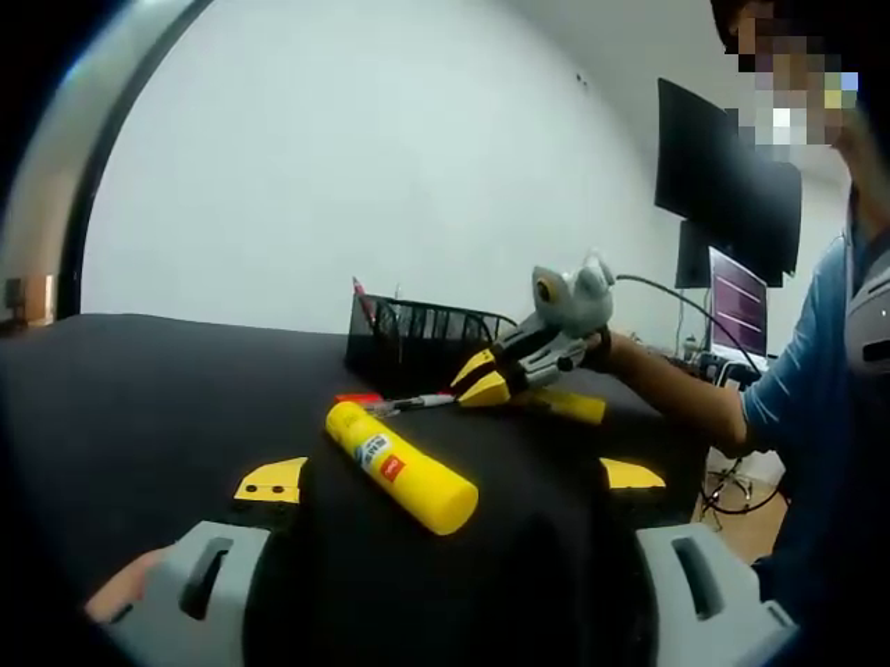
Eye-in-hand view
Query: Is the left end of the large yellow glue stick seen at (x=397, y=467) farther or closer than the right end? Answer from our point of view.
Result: farther
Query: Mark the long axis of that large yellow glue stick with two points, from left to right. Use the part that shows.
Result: (x=333, y=407) and (x=466, y=521)
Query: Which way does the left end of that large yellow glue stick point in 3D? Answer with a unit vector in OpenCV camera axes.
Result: (-0.68, -0.18, 0.71)
